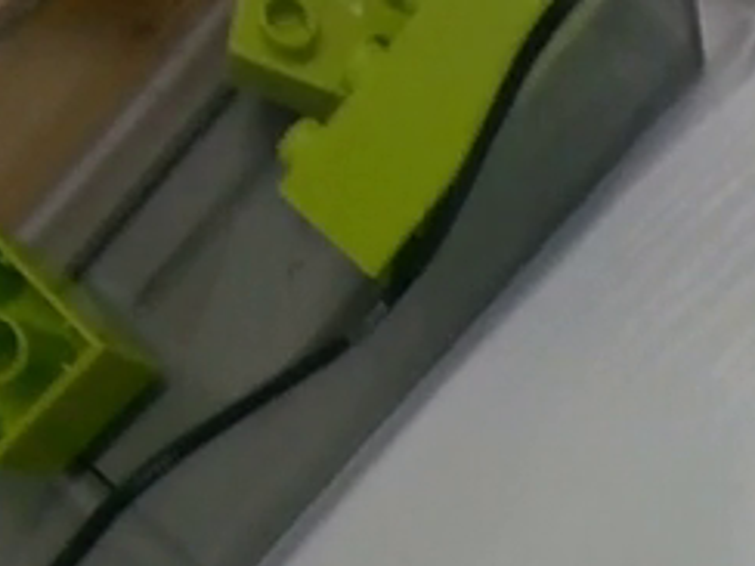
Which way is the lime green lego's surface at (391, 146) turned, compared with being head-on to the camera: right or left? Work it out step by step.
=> Normal (right, down, forward): x=-0.28, y=-0.19, z=-0.94
Result: Left.
